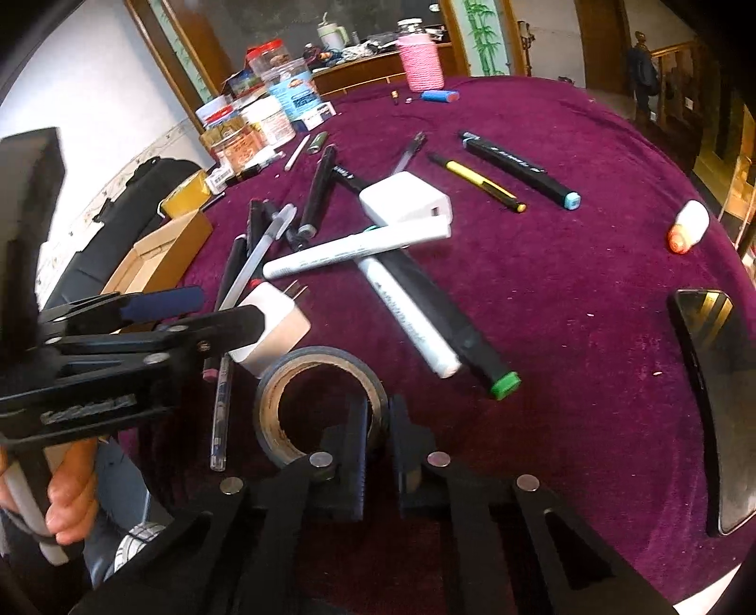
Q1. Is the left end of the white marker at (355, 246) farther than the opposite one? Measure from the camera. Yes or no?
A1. Yes.

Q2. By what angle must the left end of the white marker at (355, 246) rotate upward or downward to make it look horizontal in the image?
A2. Turn it up by 15 degrees.

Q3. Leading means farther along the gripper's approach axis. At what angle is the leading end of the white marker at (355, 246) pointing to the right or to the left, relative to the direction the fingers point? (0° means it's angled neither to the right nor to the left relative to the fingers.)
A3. Left by 65 degrees.

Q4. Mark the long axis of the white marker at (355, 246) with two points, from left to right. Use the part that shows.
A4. (263, 273) and (449, 224)

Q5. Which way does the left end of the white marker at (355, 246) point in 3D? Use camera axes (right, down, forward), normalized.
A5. x=-0.89, y=0.13, z=0.43

